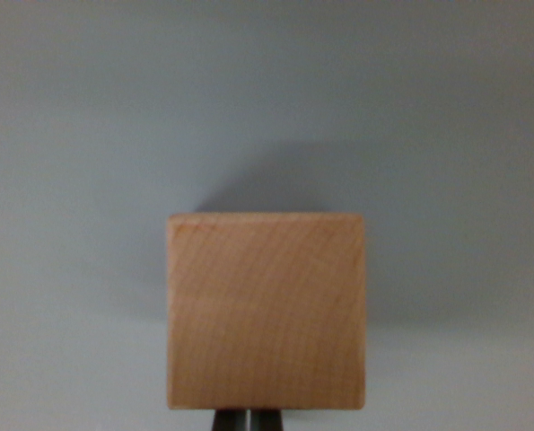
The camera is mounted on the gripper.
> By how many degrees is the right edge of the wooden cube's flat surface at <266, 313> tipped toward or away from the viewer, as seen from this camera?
0°
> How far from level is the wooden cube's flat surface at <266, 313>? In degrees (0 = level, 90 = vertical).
2°
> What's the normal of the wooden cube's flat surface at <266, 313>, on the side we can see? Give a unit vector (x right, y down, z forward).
x=0.00, y=0.02, z=-1.00
